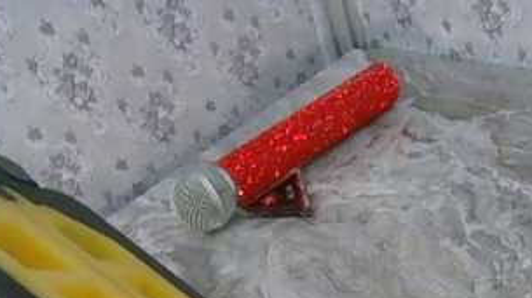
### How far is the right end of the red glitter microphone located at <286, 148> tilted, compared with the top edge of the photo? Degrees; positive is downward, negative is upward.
-33

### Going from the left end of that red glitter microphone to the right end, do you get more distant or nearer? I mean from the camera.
more distant

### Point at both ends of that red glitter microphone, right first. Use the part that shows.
<397, 78> and <180, 216>

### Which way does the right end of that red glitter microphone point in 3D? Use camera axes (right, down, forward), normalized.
(0.77, -0.47, 0.43)

